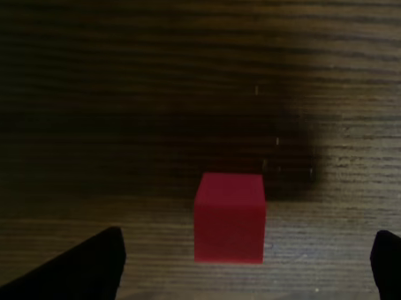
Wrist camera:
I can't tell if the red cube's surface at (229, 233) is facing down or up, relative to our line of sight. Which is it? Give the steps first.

Normal (right, down, forward): [-0.16, 0.15, -0.98]
Result: down

